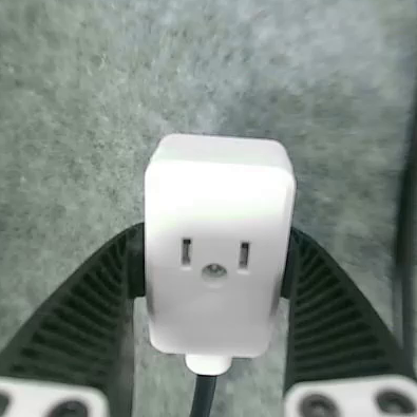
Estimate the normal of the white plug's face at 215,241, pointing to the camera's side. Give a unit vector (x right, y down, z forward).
[-0.08, 0.46, -0.88]

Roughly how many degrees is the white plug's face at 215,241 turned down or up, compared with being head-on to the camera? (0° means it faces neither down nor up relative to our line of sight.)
31 deg down.

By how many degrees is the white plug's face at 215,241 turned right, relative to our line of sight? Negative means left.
-4

